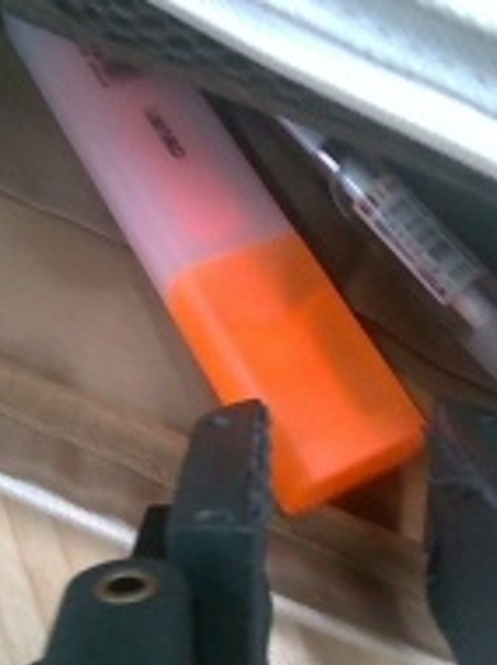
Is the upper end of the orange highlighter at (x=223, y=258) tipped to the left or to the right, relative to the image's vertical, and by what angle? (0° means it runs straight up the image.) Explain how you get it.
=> Ends: upper (x=40, y=1); lower (x=382, y=481)
Result: 35° left
